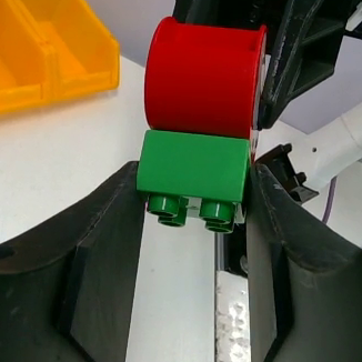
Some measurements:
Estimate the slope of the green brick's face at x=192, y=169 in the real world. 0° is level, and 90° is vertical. 49°.
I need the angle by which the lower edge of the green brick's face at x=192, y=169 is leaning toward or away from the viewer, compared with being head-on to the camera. 6° toward.
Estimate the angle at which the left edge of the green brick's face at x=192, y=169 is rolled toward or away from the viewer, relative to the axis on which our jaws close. 5° away.
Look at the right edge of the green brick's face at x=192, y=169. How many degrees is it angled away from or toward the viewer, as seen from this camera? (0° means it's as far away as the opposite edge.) 7° toward.
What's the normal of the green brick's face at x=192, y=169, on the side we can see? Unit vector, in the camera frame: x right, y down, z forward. [-0.14, -0.08, -0.99]
